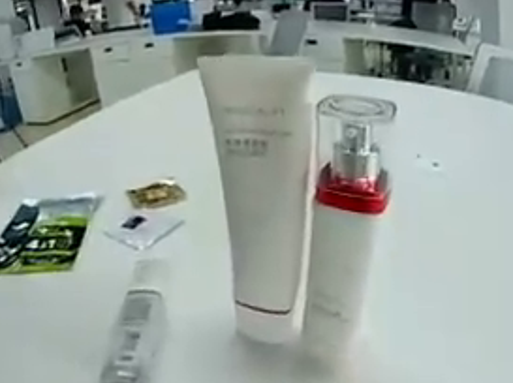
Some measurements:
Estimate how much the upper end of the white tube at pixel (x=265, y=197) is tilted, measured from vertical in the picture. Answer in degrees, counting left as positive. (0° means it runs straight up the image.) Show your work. Ends: upper (x=253, y=54); lower (x=266, y=342)
Result: 3
